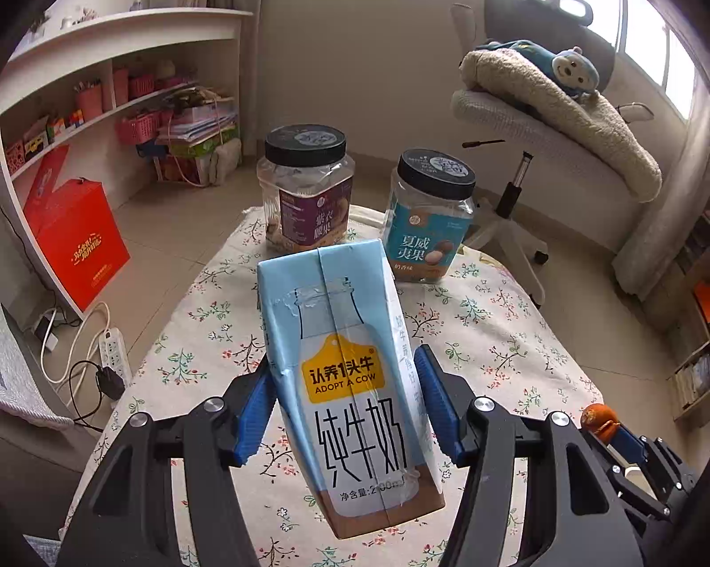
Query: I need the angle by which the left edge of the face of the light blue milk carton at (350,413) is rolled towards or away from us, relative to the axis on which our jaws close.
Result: towards by 1 degree
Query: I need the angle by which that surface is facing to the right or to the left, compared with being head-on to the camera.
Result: right by 2 degrees
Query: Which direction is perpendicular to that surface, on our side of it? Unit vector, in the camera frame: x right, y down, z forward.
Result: x=0.06, y=-0.30, z=-0.95
